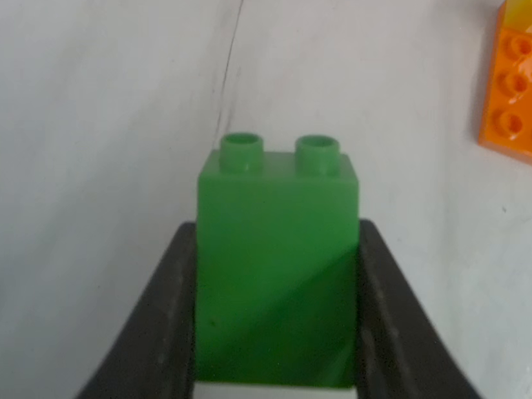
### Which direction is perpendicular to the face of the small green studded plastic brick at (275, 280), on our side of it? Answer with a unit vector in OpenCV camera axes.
[-0.04, 0.34, -0.94]

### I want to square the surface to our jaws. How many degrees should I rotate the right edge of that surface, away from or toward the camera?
turn it away from the camera by 1 degree

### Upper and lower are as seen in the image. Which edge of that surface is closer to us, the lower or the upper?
upper

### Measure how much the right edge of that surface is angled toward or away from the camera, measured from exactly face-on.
toward by 1 degree

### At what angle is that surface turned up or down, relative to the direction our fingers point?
up by 30 degrees

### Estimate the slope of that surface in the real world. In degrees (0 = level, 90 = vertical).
25 degrees

